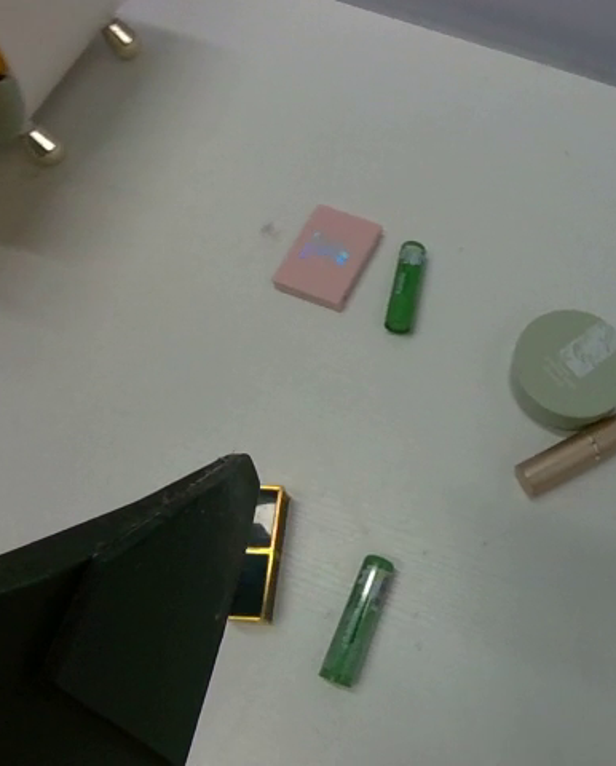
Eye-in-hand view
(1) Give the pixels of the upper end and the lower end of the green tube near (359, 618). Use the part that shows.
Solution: (381, 556) and (336, 684)
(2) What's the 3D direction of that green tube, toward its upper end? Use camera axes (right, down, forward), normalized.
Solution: [0.38, -0.87, 0.31]
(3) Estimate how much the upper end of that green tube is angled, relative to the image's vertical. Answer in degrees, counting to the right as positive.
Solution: 19
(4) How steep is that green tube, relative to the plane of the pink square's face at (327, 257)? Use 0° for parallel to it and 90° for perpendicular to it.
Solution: 2°.
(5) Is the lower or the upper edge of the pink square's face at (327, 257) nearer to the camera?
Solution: The lower edge.
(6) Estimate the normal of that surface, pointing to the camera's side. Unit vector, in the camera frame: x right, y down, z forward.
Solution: [-0.14, -0.42, -0.90]
